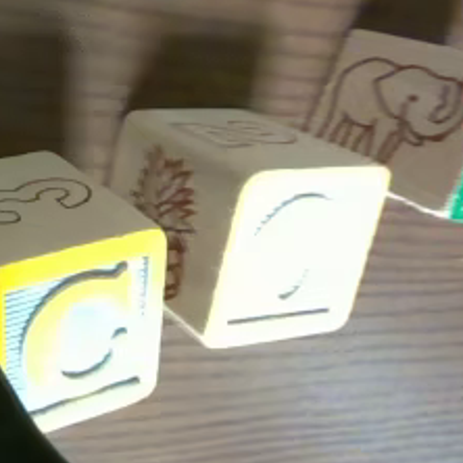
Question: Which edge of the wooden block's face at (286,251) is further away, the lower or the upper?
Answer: Lower.

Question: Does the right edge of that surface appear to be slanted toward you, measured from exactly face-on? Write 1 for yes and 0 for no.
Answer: 0

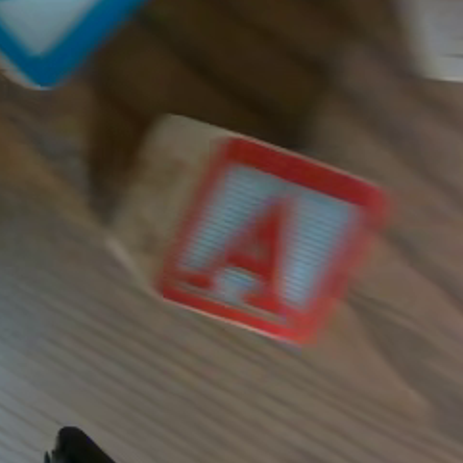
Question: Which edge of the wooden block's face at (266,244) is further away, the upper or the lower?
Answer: Lower.

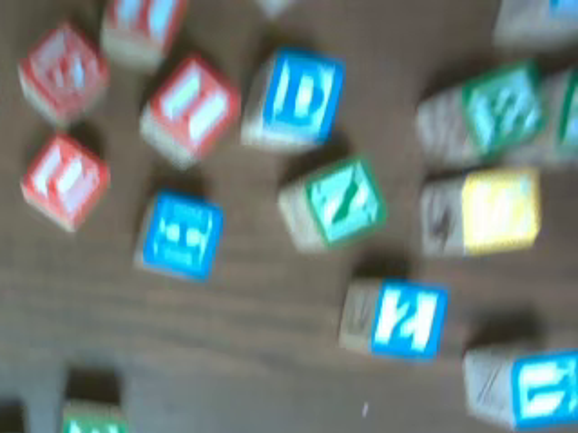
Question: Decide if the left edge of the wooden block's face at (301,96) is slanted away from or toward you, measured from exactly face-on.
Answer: Toward.

